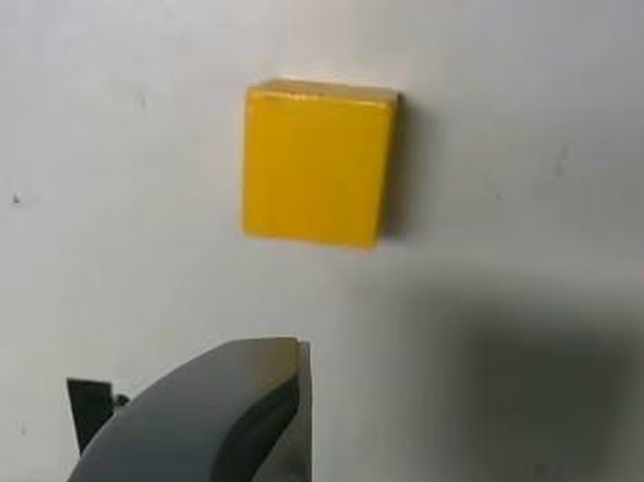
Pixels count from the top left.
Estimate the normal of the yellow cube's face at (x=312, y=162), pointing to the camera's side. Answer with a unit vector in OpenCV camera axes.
[-0.11, 0.23, -0.97]
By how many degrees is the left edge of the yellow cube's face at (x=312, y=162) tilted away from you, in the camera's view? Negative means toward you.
7
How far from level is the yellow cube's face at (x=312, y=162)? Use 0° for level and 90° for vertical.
1°
